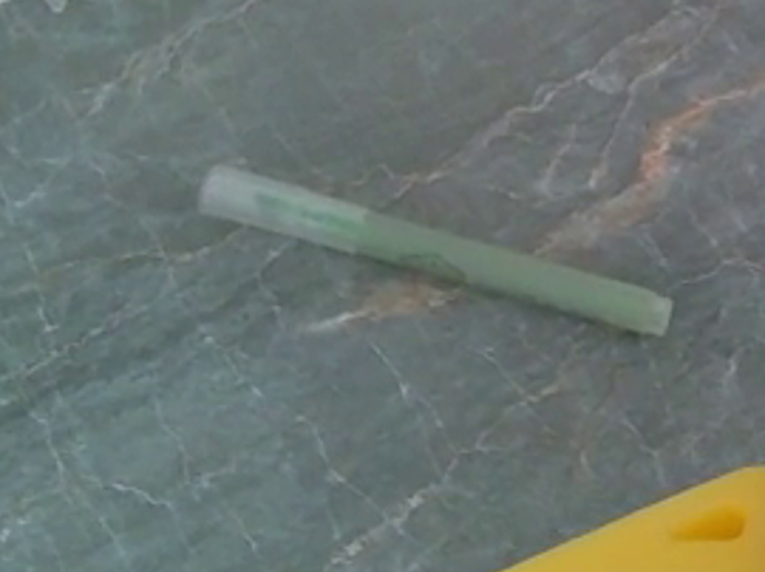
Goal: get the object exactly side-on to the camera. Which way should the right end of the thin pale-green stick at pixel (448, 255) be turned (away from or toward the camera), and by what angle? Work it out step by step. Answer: Ends: right (670, 319); left (202, 185)
Axis, left to right (right, down, forward): (0.94, 0.30, -0.14)
Result: turn it away from the camera by 6°
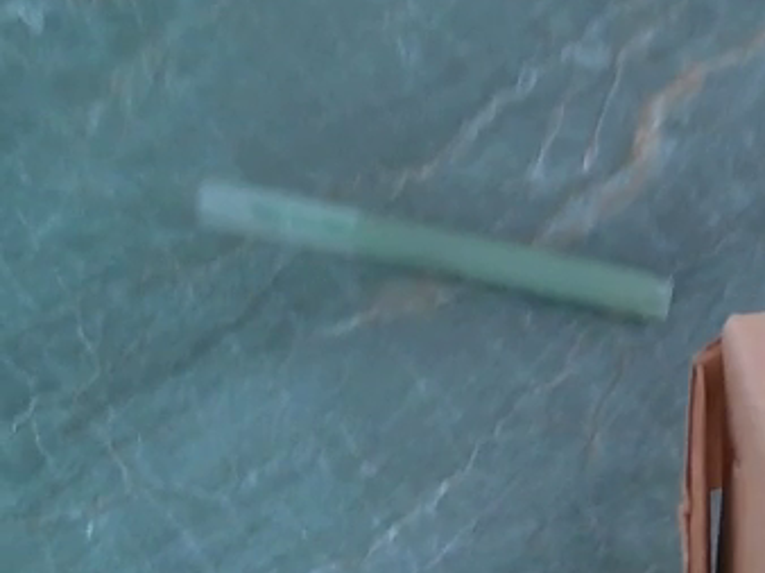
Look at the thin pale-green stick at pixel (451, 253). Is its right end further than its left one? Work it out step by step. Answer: Ends: right (670, 301); left (197, 198)
Axis, left to right (right, down, forward): (0.94, 0.20, -0.29)
Result: nope
